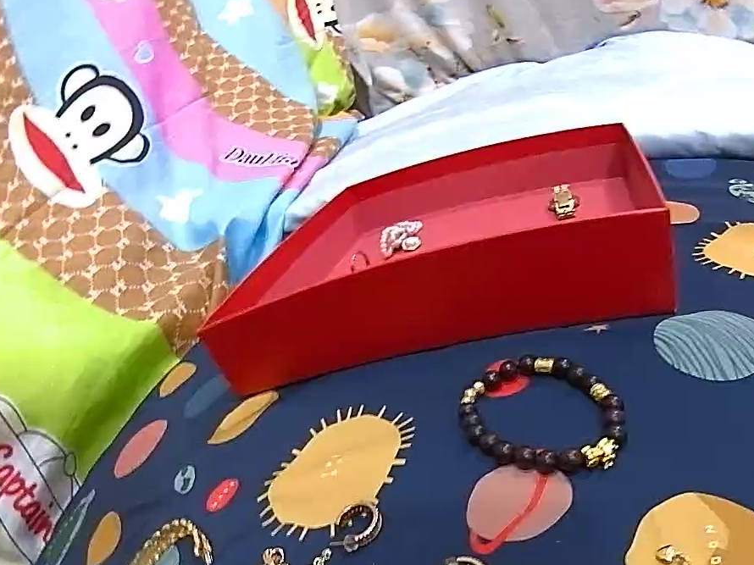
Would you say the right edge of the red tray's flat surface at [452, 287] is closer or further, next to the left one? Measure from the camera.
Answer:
Closer.
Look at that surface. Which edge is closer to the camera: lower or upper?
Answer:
The upper edge.
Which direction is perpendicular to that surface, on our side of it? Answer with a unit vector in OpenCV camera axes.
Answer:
[-0.28, 0.49, -0.83]
